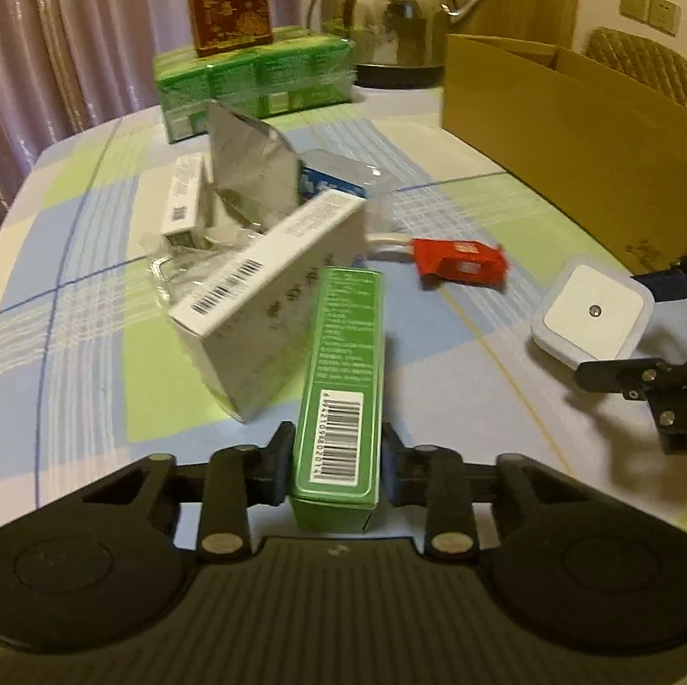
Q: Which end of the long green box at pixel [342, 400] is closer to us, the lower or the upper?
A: the lower end
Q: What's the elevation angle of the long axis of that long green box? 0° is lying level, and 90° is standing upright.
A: 1°
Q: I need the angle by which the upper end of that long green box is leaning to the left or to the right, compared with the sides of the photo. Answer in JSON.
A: {"direction": "right", "degrees": 5}
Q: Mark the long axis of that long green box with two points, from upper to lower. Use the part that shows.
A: [354, 267] and [329, 533]
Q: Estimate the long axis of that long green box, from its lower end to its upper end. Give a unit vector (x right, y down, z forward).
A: (0.08, -0.79, 0.60)
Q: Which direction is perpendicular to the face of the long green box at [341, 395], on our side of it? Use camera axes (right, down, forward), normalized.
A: (0.03, -0.60, -0.80)
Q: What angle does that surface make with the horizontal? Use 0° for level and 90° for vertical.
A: 2°
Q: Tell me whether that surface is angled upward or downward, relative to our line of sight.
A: up
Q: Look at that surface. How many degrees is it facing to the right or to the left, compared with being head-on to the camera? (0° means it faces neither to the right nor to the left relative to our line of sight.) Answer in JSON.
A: {"direction": "right", "degrees": 2}
